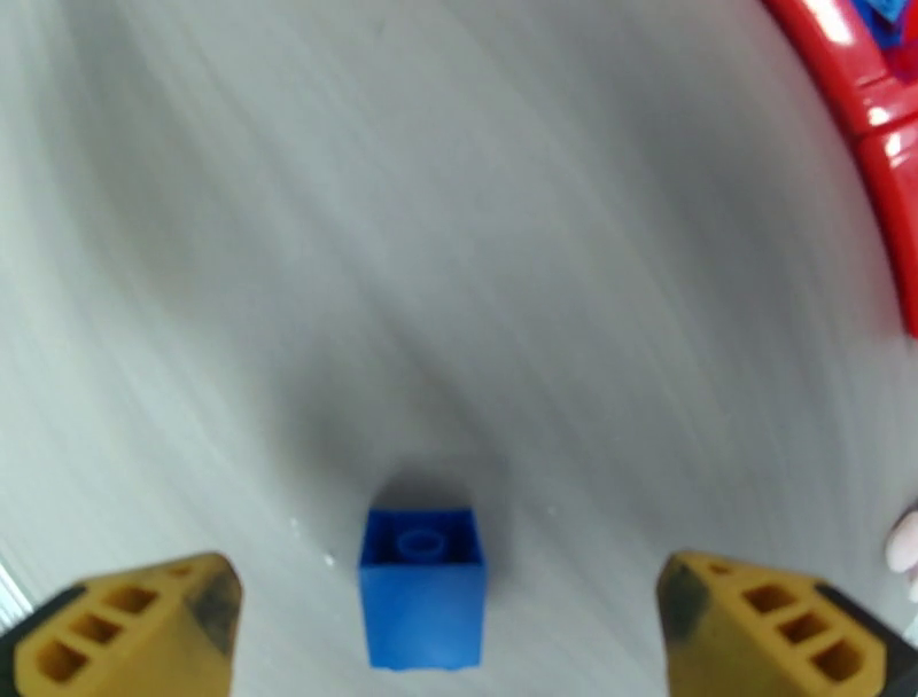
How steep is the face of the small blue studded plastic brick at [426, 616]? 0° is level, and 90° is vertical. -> 2°.
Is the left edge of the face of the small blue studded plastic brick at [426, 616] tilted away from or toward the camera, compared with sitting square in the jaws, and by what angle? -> 3° toward.
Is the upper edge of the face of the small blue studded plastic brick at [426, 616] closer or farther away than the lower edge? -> Closer.
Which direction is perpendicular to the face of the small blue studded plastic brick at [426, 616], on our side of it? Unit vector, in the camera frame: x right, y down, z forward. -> (0.06, 0.13, -0.99)
